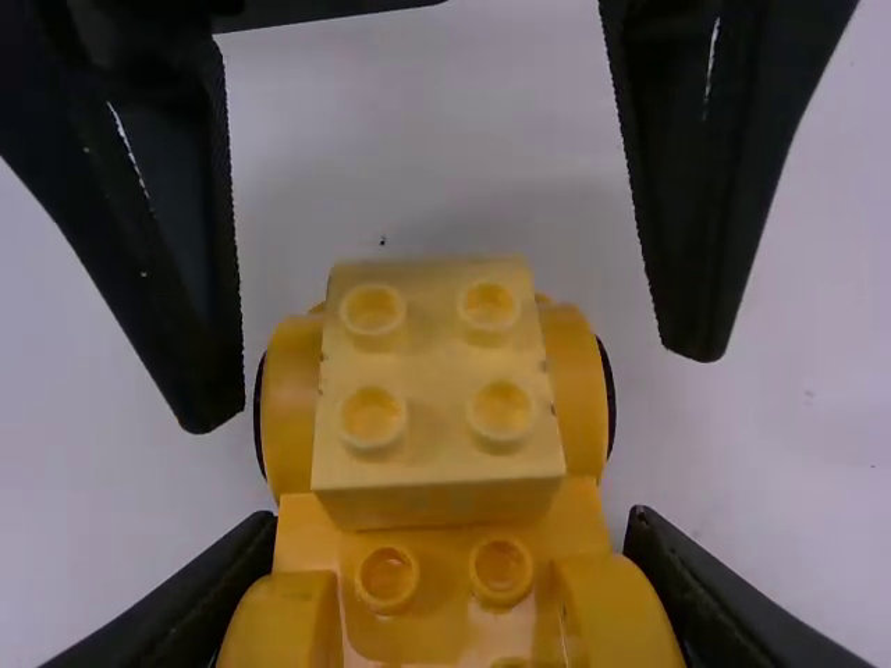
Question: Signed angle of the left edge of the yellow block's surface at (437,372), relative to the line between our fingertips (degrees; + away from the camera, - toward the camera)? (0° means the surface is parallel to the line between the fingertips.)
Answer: -1

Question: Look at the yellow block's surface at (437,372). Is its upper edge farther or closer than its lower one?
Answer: Farther

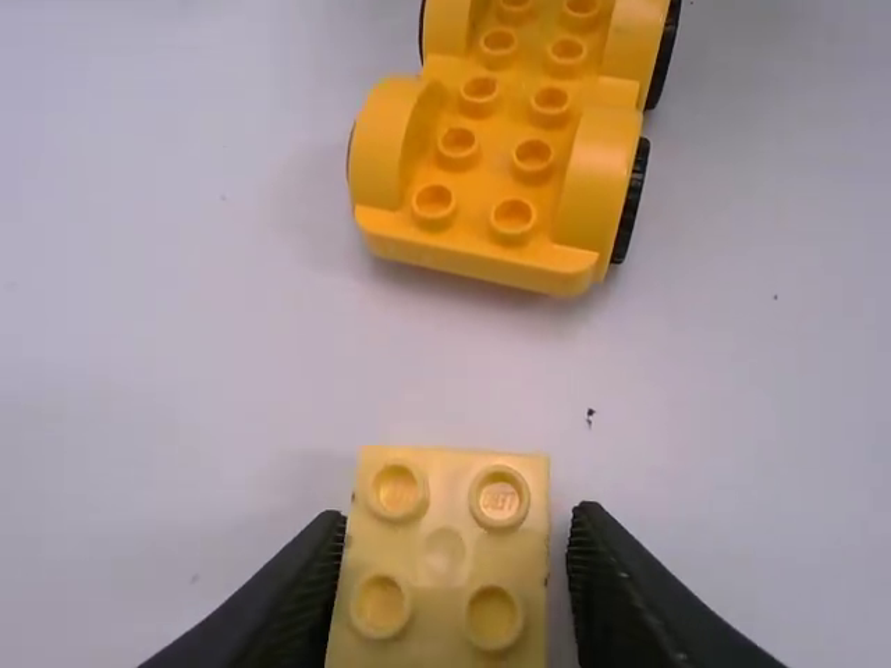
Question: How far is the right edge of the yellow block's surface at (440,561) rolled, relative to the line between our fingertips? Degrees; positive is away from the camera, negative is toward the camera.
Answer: -4

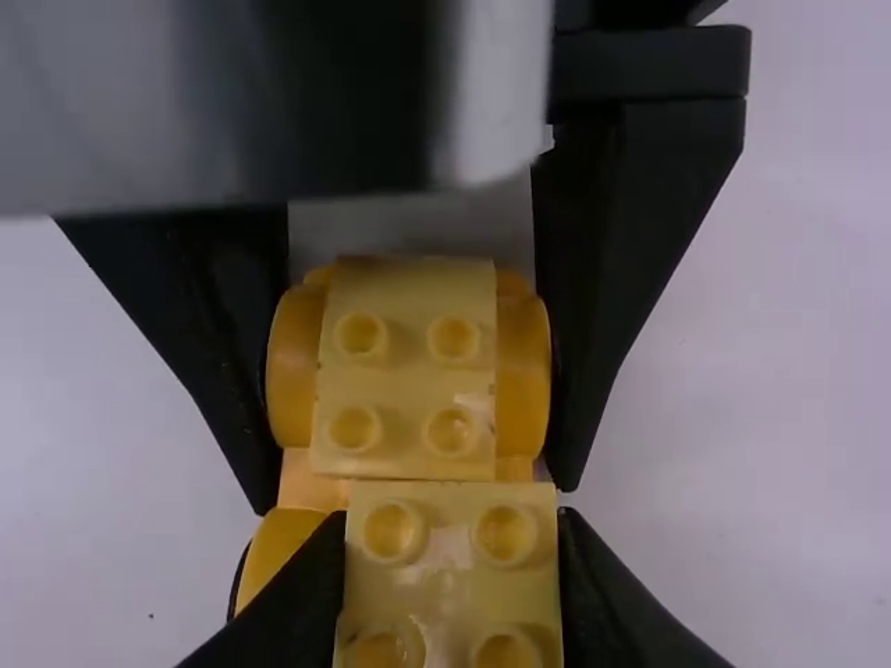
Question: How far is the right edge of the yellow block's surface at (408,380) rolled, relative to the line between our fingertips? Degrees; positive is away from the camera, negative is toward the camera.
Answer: 1

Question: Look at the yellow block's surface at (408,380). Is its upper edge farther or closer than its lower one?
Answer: Farther

